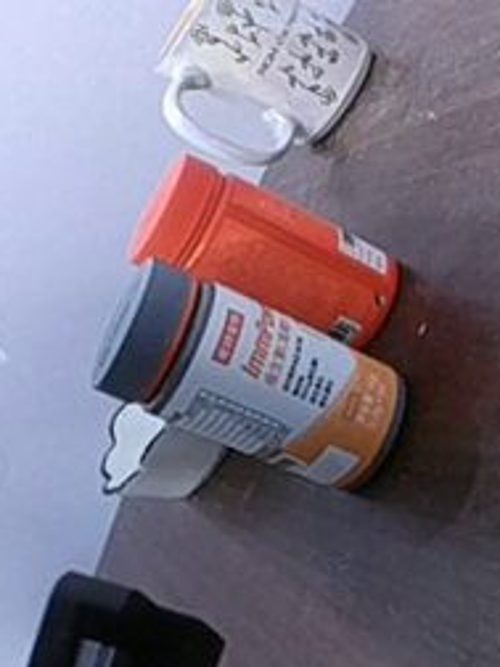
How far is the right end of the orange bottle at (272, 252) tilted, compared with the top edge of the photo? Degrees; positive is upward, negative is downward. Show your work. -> Ends: right (392, 308); left (152, 201)
Result: -24
